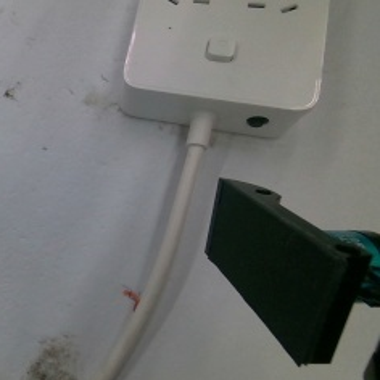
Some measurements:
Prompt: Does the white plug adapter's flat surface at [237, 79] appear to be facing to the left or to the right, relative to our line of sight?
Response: right

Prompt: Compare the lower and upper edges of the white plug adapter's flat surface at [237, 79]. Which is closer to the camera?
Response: lower

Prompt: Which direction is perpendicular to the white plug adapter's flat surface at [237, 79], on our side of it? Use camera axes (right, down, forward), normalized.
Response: x=0.22, y=-0.28, z=-0.94

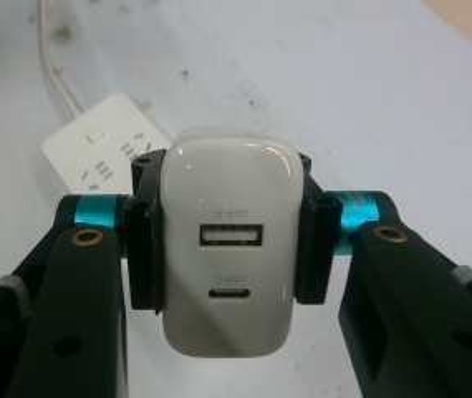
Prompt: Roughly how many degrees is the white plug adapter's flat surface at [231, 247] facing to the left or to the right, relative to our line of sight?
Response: right by 5 degrees

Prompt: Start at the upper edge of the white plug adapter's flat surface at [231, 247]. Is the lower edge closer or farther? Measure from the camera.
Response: farther

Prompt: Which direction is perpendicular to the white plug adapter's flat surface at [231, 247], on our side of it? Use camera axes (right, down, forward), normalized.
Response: x=0.10, y=0.22, z=-0.97

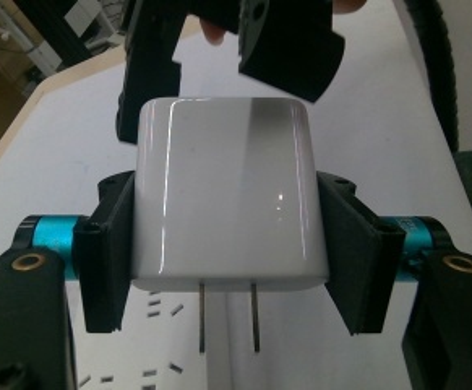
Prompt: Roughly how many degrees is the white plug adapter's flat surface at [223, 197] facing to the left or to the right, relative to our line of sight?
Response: right by 3 degrees

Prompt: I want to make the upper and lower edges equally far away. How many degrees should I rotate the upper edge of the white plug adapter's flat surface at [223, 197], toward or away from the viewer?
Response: turn it toward the viewer by 20 degrees

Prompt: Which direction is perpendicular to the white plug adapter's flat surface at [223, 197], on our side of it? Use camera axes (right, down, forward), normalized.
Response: x=0.09, y=-0.34, z=-0.93

